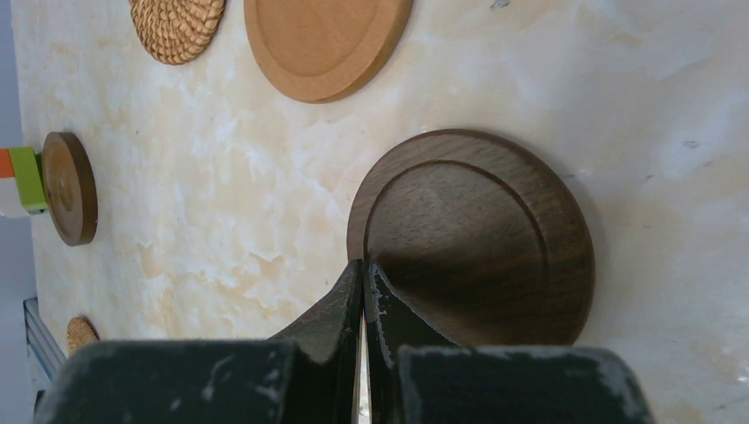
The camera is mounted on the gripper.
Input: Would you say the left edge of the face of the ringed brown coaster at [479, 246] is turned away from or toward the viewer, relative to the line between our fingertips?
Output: away
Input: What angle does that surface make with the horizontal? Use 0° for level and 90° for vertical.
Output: 1°
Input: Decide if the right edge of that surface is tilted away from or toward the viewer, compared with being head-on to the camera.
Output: toward
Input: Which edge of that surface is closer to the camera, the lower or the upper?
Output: upper
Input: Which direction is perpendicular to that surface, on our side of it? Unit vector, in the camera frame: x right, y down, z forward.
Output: (-0.61, 0.12, -0.78)
